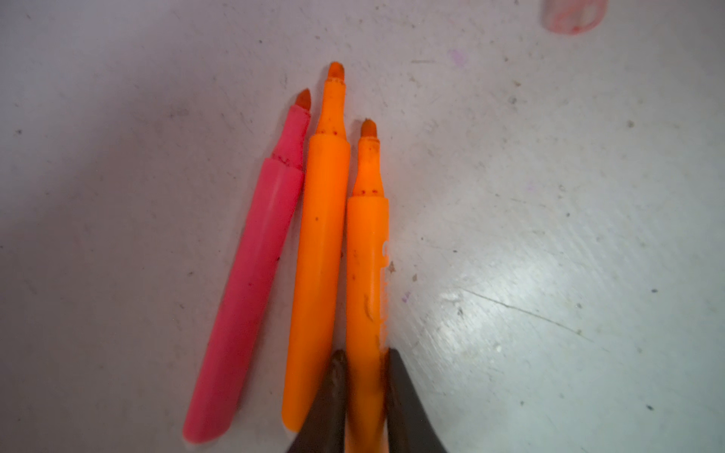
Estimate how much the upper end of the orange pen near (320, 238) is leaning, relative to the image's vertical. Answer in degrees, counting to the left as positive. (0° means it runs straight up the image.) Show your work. Ends: upper (337, 62); lower (303, 431)
Result: -5
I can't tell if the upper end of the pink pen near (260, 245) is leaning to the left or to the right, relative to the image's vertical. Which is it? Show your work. Ends: upper (307, 89); lower (201, 444)
Result: right
